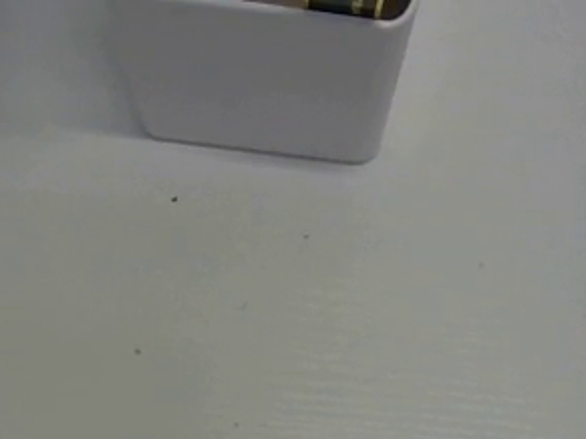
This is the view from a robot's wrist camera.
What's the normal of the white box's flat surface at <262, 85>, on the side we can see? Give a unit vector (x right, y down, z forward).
(-0.13, 0.87, -0.48)
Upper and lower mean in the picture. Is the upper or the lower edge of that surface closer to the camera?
Upper
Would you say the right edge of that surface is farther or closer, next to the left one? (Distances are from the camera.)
Closer
